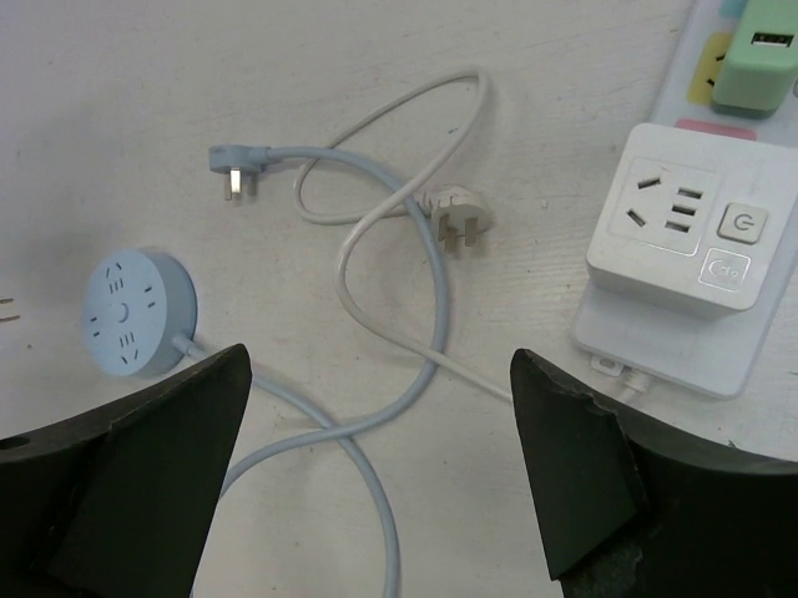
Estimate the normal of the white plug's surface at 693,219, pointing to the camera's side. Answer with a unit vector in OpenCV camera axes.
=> x=-0.40, y=-0.09, z=-0.91
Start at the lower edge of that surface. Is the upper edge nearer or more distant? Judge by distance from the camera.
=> More distant
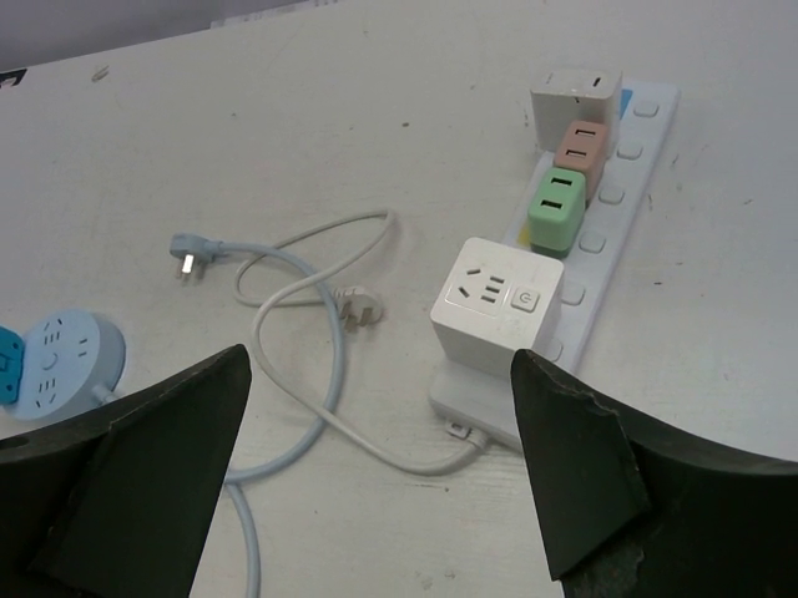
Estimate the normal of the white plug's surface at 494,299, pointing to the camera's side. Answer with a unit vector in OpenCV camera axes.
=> x=-0.24, y=-0.44, z=-0.86
